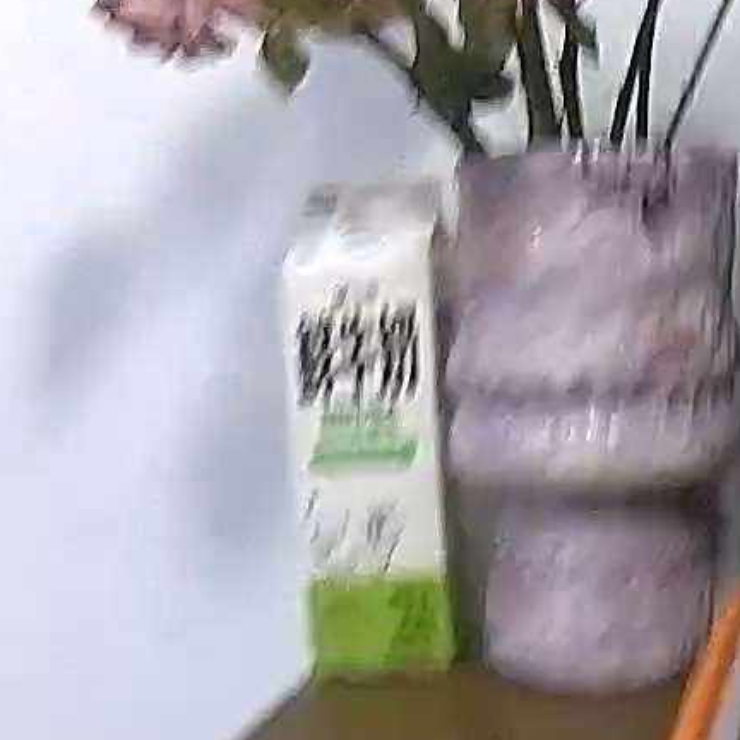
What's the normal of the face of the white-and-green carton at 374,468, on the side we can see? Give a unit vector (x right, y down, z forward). (-0.25, 0.11, -0.96)
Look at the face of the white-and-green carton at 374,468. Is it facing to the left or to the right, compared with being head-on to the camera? left
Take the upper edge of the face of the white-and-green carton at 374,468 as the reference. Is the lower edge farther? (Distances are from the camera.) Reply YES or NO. YES
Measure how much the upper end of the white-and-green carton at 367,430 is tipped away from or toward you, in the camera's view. 8° toward
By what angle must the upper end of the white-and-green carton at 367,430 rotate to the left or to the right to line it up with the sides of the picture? turn it 3° right
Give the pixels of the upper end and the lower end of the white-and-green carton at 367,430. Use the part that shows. 359,185 and 389,677
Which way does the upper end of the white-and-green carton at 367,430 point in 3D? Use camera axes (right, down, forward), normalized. (-0.08, -0.99, -0.08)
